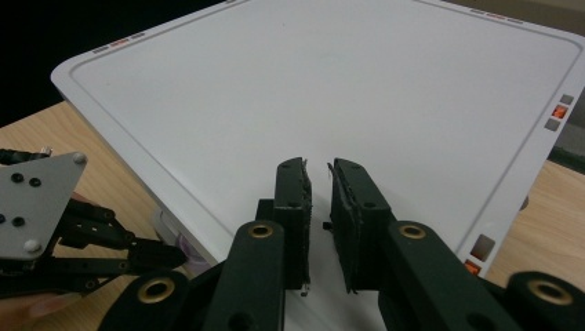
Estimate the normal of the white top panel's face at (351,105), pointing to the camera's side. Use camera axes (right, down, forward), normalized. (-0.03, -0.67, -0.74)
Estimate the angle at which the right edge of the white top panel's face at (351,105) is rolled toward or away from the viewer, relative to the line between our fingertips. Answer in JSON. {"direction": "toward", "degrees": 2}
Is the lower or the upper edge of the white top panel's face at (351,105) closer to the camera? Lower
